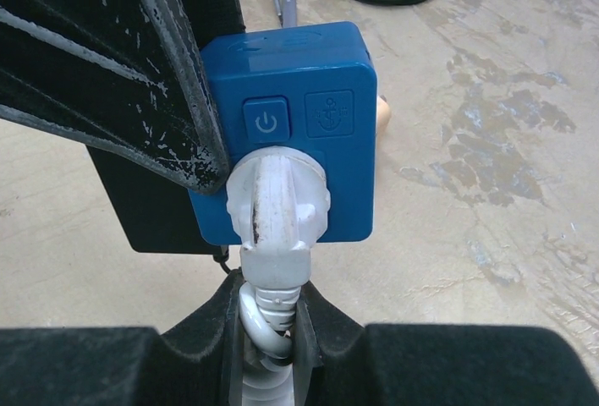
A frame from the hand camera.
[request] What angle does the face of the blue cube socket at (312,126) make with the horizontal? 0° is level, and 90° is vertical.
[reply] 55°
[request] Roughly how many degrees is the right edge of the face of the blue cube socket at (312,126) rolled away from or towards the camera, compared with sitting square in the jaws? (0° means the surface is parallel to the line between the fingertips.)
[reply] 2° towards
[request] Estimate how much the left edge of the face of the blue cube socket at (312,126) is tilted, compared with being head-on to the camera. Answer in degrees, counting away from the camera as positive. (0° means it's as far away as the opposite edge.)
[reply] -4
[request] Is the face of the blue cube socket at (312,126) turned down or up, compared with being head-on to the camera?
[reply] down
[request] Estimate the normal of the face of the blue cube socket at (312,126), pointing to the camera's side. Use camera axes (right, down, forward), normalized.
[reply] (0.03, 0.49, -0.87)
